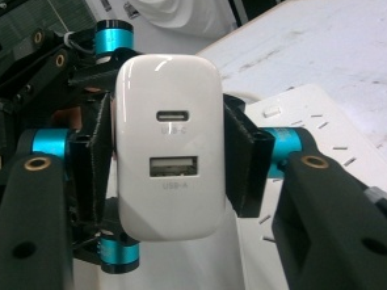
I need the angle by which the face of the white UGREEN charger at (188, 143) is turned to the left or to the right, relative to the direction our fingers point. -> to the right by 6 degrees
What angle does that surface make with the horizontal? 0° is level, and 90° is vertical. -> 70 degrees
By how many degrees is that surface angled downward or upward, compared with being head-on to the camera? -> downward by 2 degrees
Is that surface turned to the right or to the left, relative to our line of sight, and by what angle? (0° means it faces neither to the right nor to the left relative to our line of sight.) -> to the right by 16 degrees
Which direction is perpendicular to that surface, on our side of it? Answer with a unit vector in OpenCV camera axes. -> [0.29, 0.04, -0.96]
